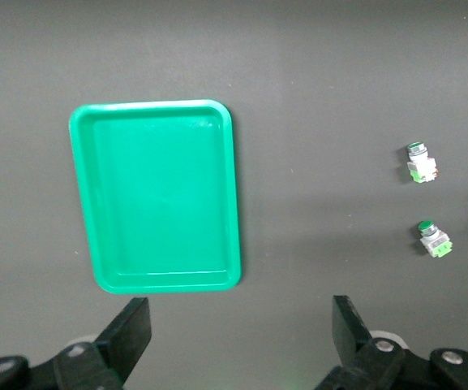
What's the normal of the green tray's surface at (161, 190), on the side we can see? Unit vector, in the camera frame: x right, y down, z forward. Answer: (-0.09, 0.21, -0.97)
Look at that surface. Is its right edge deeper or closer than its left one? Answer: Closer.
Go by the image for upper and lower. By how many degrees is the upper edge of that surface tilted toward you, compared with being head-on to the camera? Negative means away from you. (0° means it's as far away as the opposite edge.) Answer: 12
